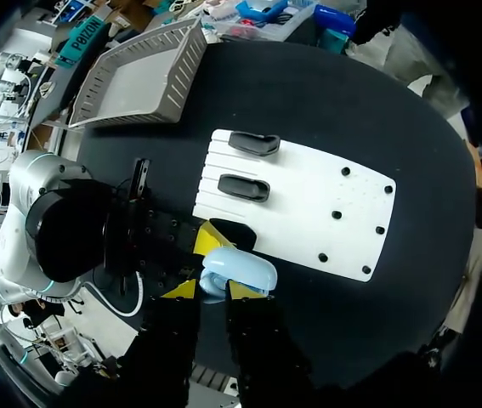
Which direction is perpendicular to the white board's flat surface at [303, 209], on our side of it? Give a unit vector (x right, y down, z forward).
x=-0.21, y=0.01, z=-0.98

